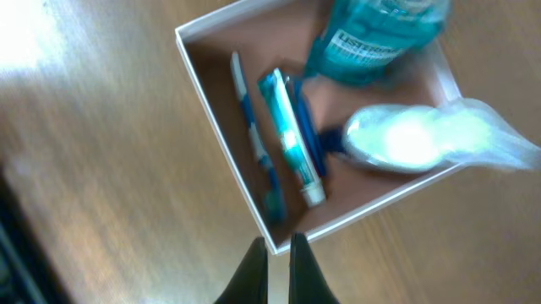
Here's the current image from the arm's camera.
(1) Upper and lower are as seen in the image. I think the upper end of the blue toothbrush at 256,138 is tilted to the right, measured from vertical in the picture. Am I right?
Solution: Nope
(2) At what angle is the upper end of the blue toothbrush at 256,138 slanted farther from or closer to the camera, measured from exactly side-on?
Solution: 4° farther
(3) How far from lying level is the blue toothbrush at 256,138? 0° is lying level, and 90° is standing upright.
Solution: 0°
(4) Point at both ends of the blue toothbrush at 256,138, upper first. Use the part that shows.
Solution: 229,53 and 283,221
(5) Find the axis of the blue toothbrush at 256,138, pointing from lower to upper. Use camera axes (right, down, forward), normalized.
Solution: [-0.30, -0.95, 0.00]
